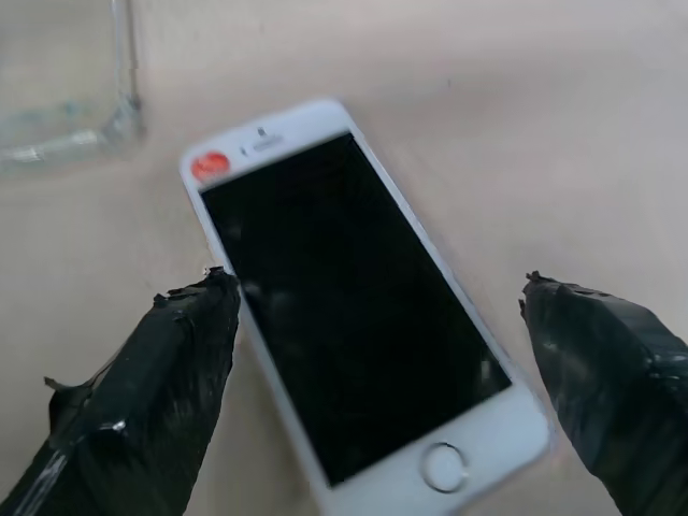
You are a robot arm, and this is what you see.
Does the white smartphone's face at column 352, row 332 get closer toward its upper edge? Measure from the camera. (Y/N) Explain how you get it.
Normal (right, down, forward): [0.02, -0.45, -0.89]
Result: N
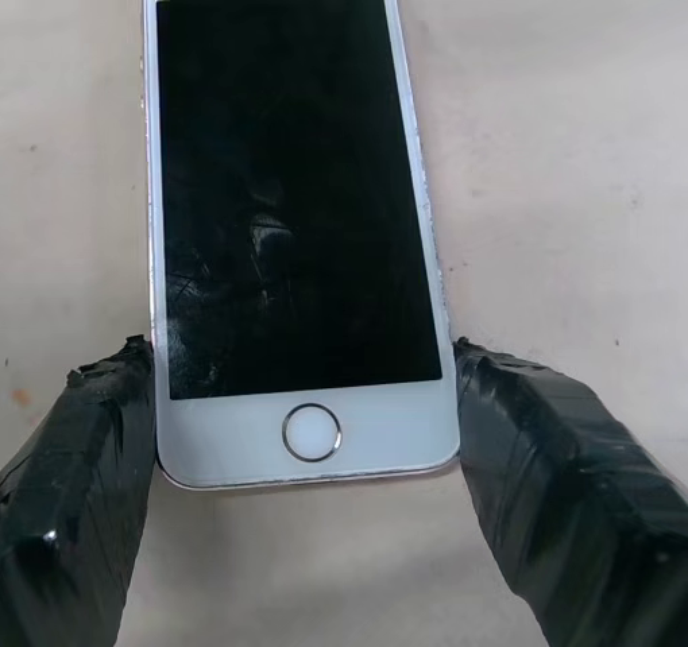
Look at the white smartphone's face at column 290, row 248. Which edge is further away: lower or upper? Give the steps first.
Normal (right, down, forward): [0.18, -0.21, -0.96]
Result: upper
